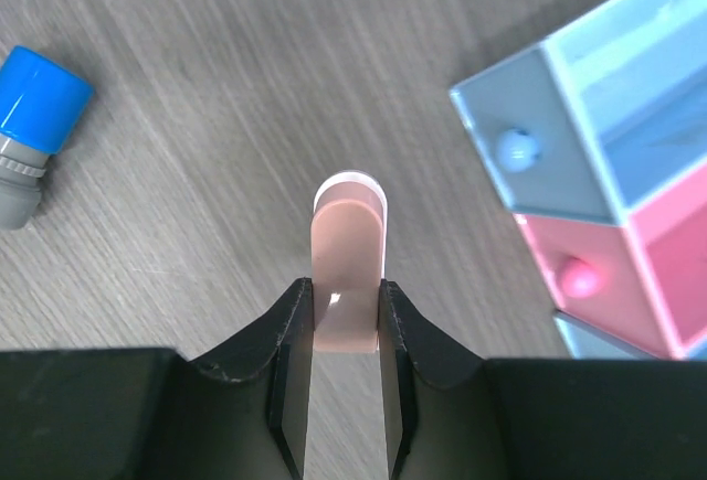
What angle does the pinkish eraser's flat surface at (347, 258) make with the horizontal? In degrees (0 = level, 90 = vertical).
23°

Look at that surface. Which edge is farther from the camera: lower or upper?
lower

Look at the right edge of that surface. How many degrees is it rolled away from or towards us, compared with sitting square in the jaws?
towards by 3°

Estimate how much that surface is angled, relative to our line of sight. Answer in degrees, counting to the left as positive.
5

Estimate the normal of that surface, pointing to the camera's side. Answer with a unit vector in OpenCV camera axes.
(-0.06, 0.45, -0.89)

